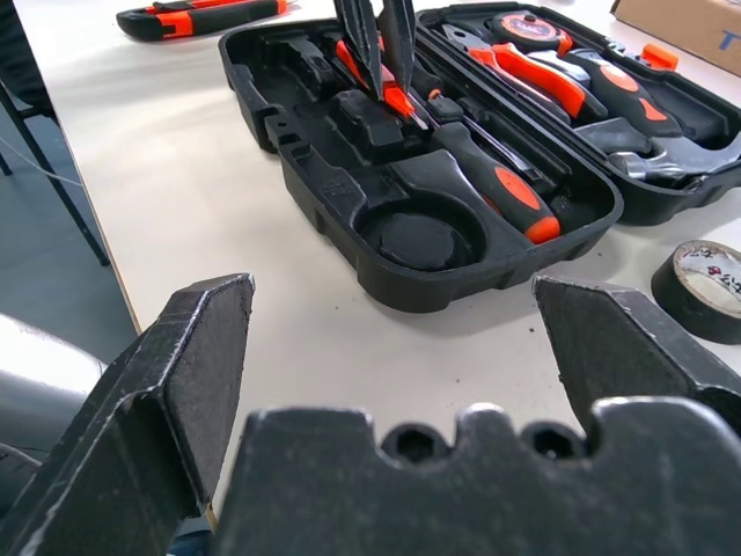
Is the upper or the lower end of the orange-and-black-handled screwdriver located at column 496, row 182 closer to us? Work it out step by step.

Ends: upper column 440, row 125; lower column 552, row 240
Axis, lower to upper (right, down, forward): [-0.42, -0.71, 0.56]
Result: The lower end

